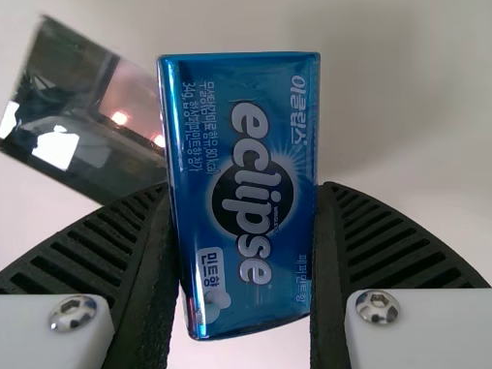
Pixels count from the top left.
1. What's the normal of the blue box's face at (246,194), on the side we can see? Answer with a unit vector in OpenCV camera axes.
(0.12, 0.27, -0.95)
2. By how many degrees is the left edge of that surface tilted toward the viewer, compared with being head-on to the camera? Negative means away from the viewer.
8
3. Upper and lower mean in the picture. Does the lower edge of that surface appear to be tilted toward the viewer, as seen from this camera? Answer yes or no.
No
